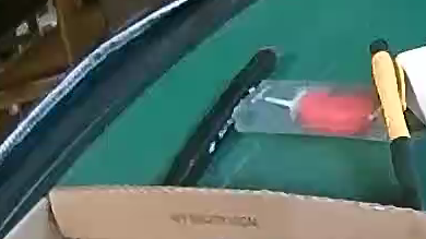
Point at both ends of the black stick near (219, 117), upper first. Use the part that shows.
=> (271, 47) and (173, 191)
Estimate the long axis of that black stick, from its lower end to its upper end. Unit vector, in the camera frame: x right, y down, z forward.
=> [0.38, -0.54, 0.75]
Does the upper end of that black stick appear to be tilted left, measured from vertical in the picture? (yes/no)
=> No.
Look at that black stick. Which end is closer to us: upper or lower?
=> Lower.
